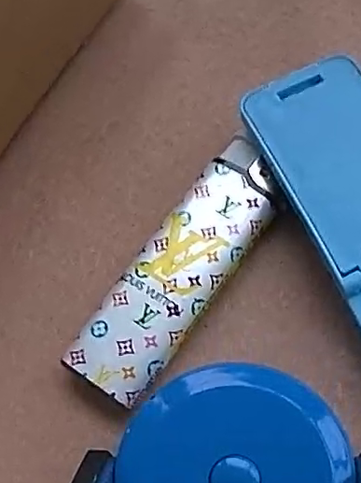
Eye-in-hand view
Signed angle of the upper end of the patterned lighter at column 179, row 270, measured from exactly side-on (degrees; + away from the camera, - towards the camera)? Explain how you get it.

Ends: upper column 268, row 154; lower column 92, row 387
Axis, lower to upper (right, down, forward): (0.58, -0.76, 0.28)
Result: 15

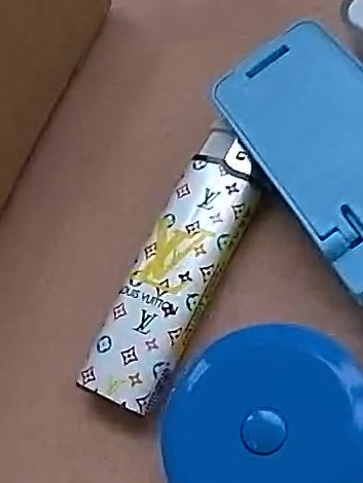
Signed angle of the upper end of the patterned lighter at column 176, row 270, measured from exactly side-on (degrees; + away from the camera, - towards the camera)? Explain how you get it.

Ends: upper column 243, row 137; lower column 115, row 404
Axis, lower to upper (right, down, forward): (0.43, -0.87, 0.25)
Result: 12

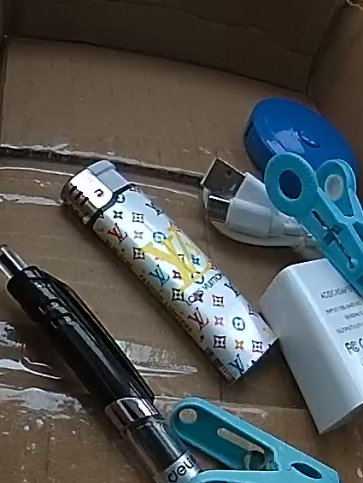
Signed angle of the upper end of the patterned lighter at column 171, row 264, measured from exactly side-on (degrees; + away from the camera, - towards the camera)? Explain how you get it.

Ends: upper column 78, row 172; lower column 256, row 362
Axis, lower to upper (right, down, forward): (-0.69, -0.69, 0.21)
Result: 12

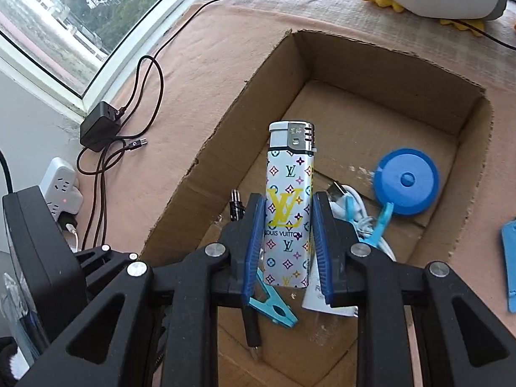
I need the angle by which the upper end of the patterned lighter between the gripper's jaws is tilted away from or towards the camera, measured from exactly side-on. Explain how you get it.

Ends: upper column 293, row 121; lower column 284, row 287
Axis, lower to upper (right, down, forward): (0.06, -1.00, -0.02)
Result: 4° towards.

